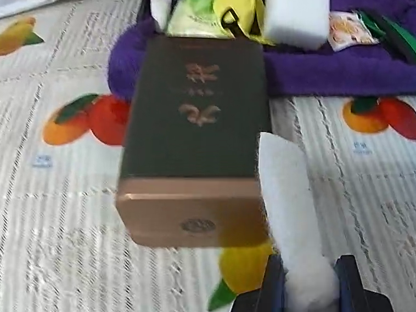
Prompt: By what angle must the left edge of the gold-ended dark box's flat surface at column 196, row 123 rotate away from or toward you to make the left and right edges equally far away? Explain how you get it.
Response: Normal (right, down, forward): [0.01, -0.57, -0.82]
Result: Turn it toward me by 1 degree.

